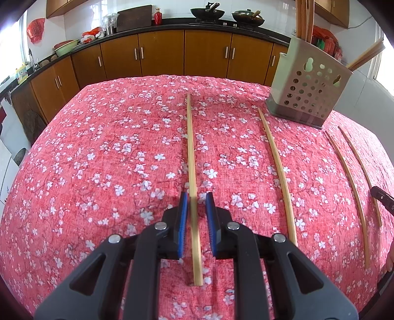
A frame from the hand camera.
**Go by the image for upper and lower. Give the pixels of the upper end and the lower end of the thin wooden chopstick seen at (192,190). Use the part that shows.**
(188,93) and (198,286)

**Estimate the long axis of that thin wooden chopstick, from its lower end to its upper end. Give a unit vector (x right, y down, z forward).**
[-0.06, -0.78, 0.62]

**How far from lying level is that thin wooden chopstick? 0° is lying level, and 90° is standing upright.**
0°

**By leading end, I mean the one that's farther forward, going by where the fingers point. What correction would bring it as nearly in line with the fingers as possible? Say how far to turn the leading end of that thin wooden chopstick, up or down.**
turn it 37° down

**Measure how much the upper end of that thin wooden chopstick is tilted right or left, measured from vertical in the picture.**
3° left

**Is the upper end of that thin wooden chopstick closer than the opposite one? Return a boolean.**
false

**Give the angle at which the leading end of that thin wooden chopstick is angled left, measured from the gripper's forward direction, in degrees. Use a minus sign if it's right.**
4

